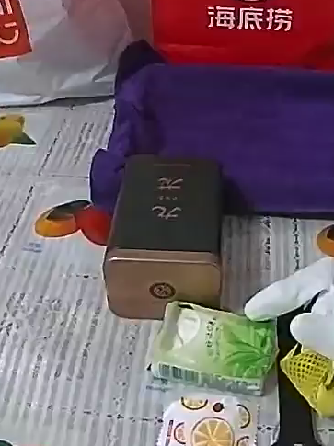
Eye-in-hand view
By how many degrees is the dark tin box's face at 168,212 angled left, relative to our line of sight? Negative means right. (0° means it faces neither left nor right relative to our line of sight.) 3
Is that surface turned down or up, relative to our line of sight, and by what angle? Up by 48°
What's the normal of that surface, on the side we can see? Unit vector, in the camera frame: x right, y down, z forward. [-0.03, -0.73, -0.68]
